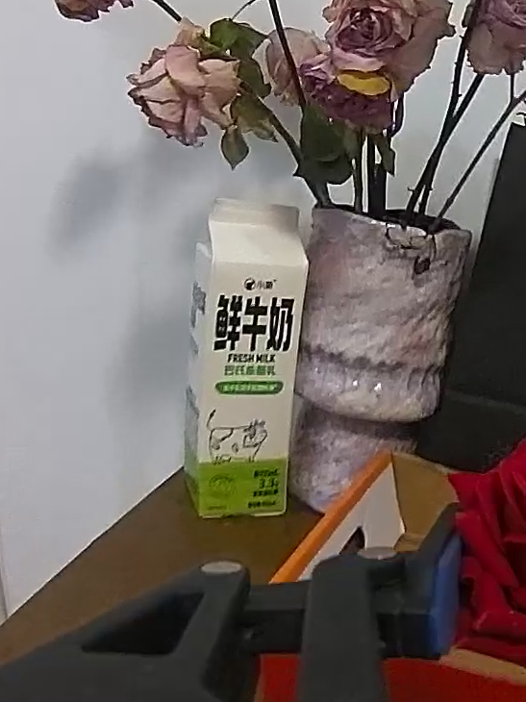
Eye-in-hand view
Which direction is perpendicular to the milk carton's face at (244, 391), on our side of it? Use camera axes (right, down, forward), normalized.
(0.23, 0.29, -0.93)
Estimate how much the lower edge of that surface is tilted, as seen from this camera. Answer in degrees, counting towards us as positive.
-20
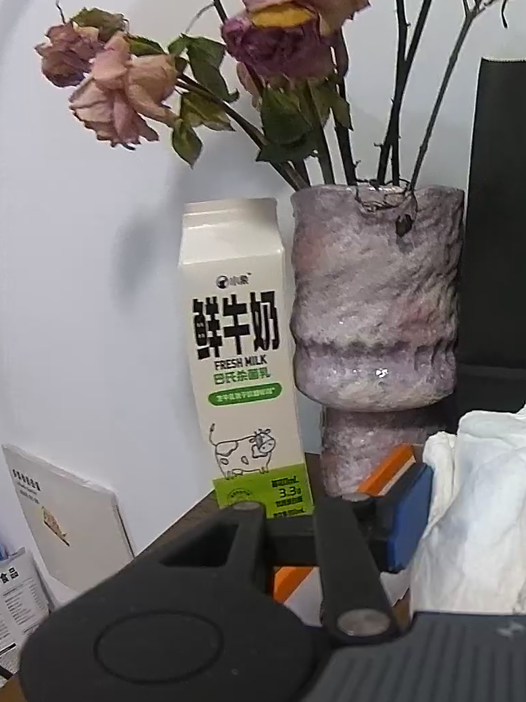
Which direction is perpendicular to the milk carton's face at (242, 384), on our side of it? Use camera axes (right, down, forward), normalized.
(0.05, 0.23, -0.97)
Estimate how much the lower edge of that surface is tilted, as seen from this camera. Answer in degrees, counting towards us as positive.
-17
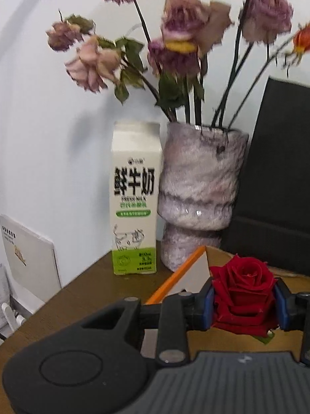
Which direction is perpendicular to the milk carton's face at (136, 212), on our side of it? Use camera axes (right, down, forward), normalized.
(0.14, 0.35, -0.93)
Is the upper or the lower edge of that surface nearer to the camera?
the upper edge
